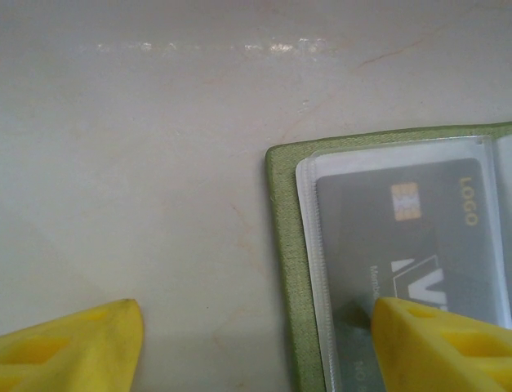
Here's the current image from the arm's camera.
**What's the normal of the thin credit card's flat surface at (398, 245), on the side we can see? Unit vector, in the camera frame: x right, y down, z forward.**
x=0.05, y=-0.09, z=-1.00

